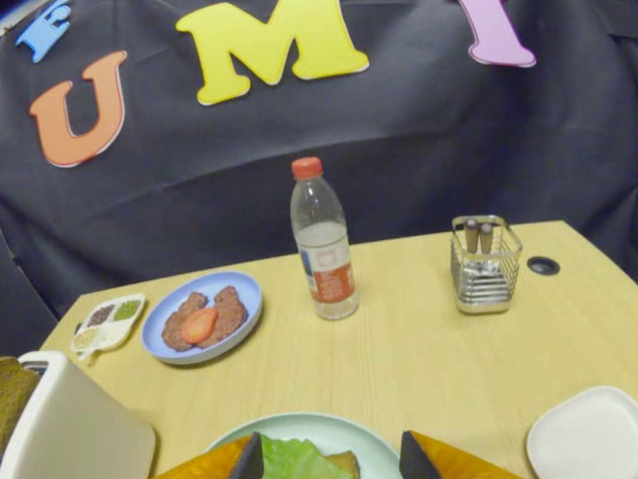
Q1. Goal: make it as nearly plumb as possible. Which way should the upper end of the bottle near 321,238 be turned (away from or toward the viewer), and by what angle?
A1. turn it toward the viewer by 4 deg

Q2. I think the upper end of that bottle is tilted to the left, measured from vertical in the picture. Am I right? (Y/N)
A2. Y

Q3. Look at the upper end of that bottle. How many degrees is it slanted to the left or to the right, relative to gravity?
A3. right by 4 deg

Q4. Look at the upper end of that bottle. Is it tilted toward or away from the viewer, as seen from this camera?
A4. toward

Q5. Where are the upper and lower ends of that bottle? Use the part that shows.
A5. 306,157 and 336,319

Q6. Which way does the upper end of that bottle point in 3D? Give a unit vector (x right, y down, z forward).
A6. [-0.15, -0.93, -0.33]

